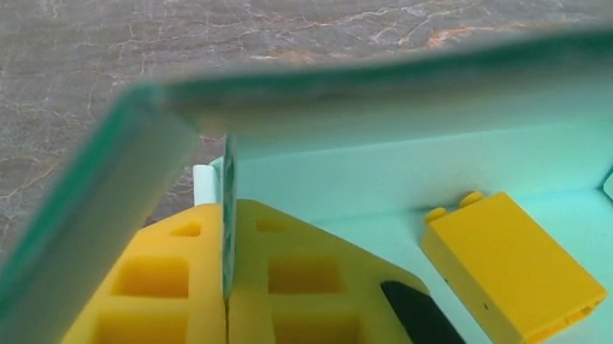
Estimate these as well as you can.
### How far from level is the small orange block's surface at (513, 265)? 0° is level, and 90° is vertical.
7°

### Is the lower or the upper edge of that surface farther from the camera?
upper

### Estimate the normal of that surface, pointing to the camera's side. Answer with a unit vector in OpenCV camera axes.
x=-0.05, y=-0.61, z=-0.79

